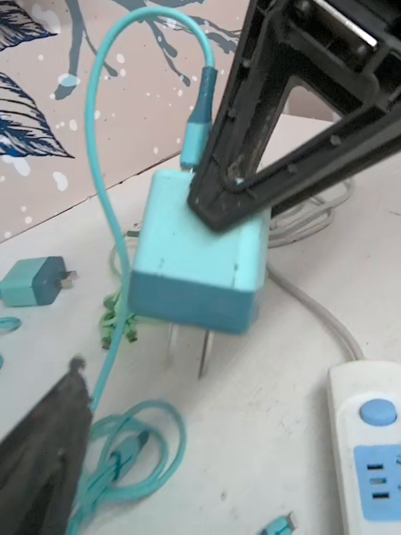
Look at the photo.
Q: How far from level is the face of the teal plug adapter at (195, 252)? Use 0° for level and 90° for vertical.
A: 52 degrees
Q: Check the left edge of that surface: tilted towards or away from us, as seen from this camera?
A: away from us
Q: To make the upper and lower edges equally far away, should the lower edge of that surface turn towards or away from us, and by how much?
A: turn it 3 degrees away from us
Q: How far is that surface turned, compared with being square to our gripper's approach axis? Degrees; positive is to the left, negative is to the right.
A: 9
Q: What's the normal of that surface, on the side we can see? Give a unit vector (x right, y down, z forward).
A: (-0.23, -0.02, -0.97)
